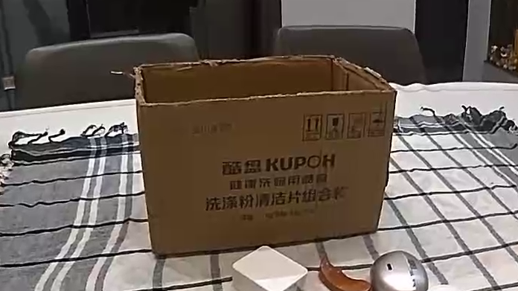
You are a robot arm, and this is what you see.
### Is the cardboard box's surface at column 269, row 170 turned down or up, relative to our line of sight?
Down

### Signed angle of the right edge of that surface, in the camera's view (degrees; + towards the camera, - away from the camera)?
-16

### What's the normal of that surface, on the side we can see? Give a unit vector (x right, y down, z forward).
(0.23, 0.40, -0.89)

